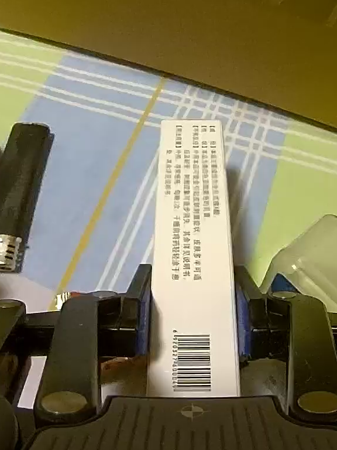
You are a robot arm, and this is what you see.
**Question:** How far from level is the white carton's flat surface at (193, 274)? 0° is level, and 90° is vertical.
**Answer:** 12°.

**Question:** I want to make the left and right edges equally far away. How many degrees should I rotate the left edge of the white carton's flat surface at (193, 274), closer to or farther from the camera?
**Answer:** Turn it closer to the camera by 2°.

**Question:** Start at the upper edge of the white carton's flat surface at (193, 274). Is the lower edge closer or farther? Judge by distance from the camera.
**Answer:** Closer.

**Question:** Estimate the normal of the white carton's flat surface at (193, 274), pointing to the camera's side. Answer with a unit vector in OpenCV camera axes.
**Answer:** [-0.08, -0.57, -0.82]

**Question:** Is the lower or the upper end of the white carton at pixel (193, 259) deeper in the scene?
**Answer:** The upper end.

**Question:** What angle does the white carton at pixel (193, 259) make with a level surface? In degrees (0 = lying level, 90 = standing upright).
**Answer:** 12°.

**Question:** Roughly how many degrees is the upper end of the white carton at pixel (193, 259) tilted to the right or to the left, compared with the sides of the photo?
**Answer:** To the left by 2°.

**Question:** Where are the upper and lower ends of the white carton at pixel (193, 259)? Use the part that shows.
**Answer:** (189, 119) and (198, 397)

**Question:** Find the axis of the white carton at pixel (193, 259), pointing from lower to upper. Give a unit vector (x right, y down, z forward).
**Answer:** [0.01, -0.82, 0.57]

